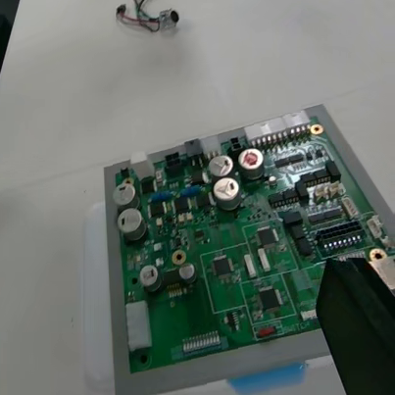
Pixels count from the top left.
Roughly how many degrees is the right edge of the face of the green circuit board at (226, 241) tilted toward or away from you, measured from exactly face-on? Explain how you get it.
Normal (right, down, forward): x=-0.19, y=-0.46, z=-0.87
Result: 8 deg toward me.

